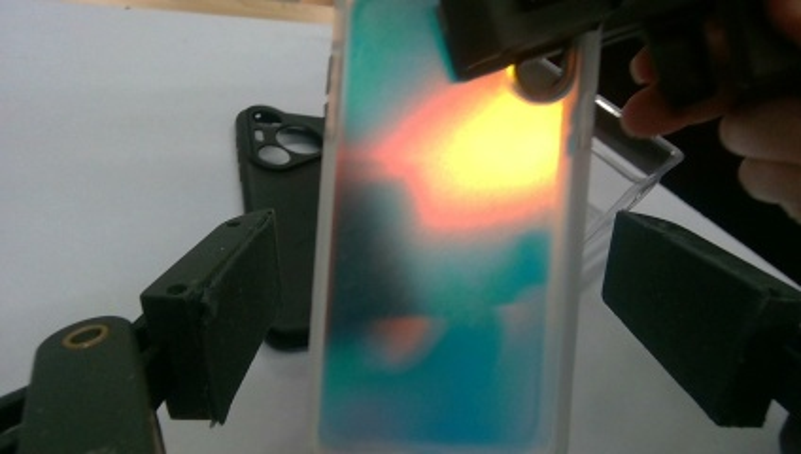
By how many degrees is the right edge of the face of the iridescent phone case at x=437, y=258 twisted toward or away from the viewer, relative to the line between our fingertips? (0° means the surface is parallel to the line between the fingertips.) away by 7°
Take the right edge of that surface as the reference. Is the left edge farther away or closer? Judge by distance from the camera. closer
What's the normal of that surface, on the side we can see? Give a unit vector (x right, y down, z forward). x=0.12, y=0.00, z=-0.99
